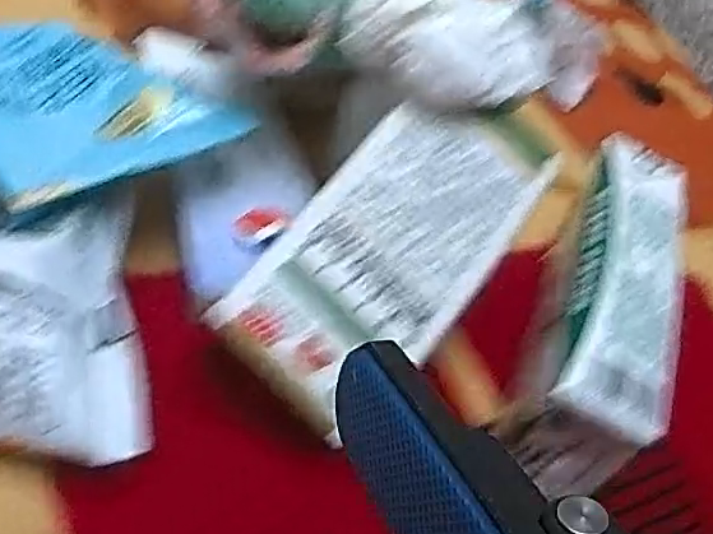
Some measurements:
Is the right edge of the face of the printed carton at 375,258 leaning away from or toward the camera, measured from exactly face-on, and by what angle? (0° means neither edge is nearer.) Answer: 18° away.
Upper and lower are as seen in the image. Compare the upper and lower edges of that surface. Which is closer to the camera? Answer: Lower.
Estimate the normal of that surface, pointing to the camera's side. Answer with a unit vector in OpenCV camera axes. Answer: [0.29, -0.16, -0.94]
